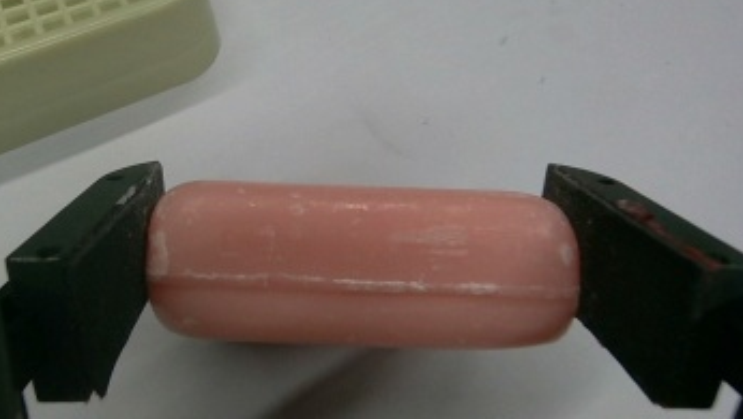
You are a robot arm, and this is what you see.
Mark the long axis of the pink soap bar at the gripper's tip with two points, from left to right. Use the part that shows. (x=147, y=262) and (x=578, y=279)
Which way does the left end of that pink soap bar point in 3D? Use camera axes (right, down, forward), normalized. x=-0.99, y=-0.03, z=-0.12
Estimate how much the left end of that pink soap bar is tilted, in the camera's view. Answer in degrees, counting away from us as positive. -6
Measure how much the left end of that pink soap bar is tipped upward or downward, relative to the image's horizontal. 2° up
